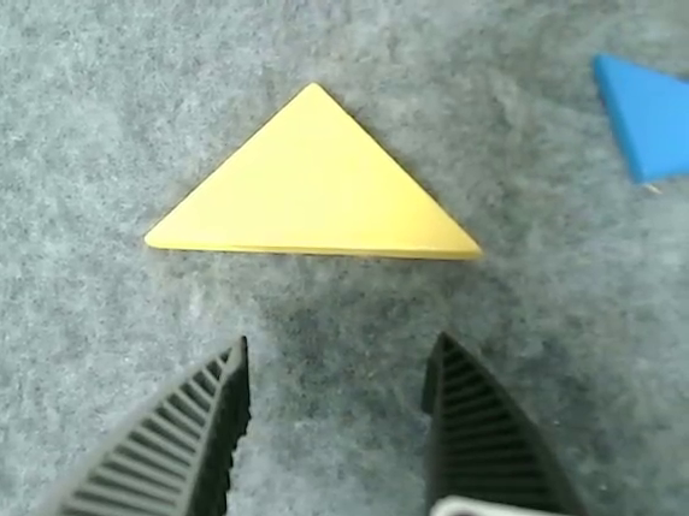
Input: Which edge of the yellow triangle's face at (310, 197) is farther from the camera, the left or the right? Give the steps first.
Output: Normal (right, down, forward): (-0.17, -0.23, -0.96)
Result: The left edge
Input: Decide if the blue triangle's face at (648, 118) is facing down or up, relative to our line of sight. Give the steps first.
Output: Normal (right, down, forward): (-0.26, -0.15, -0.95)
Result: Up
